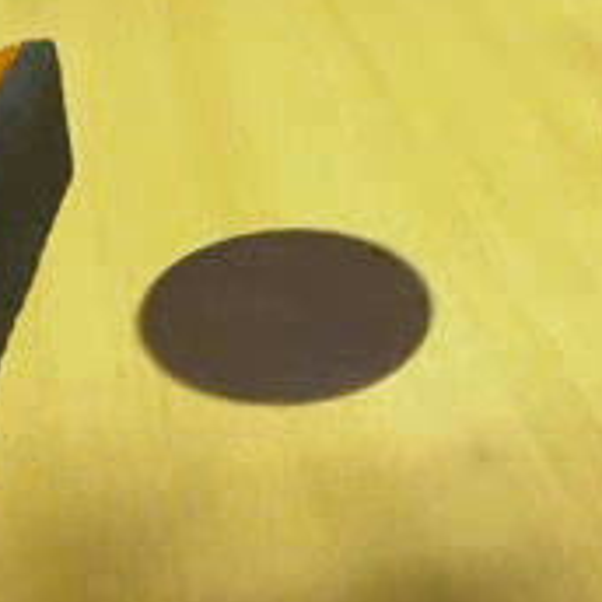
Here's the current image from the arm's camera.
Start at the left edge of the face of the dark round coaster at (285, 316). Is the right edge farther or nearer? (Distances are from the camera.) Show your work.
Normal (right, down, forward): x=-0.11, y=-0.62, z=-0.78
Result: Nearer
